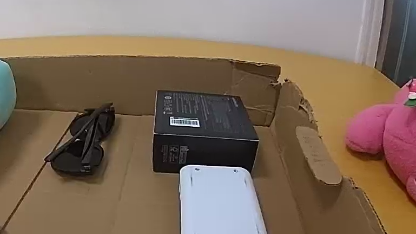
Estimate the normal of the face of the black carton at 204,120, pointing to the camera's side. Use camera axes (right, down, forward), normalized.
[0.13, -0.88, -0.46]
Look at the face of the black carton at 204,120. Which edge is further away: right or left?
Right
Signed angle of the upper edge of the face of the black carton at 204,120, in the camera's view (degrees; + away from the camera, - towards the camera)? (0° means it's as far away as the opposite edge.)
61
